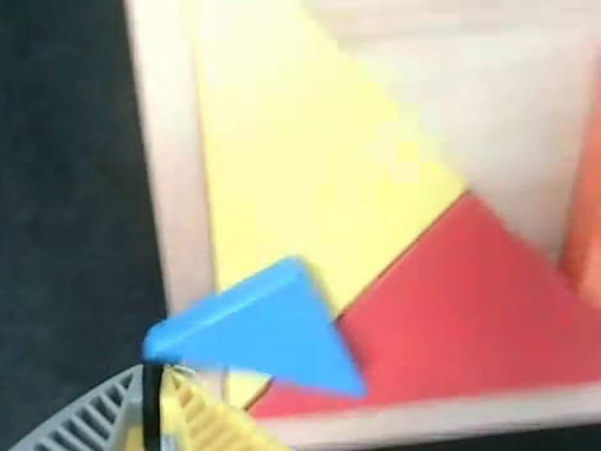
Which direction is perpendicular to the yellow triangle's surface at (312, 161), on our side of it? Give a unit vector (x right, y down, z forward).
x=0.16, y=0.31, z=-0.94
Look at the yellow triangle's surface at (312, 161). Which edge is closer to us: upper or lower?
The upper edge
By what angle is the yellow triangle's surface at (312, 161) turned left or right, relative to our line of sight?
11 degrees right
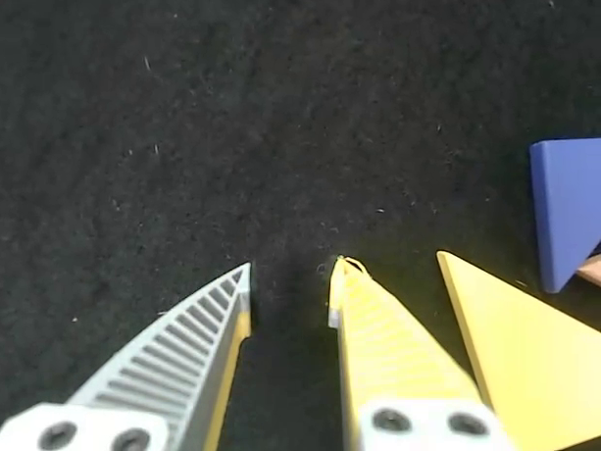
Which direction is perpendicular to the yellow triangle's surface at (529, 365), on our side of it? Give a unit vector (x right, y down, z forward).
x=0.09, y=-0.04, z=-1.00
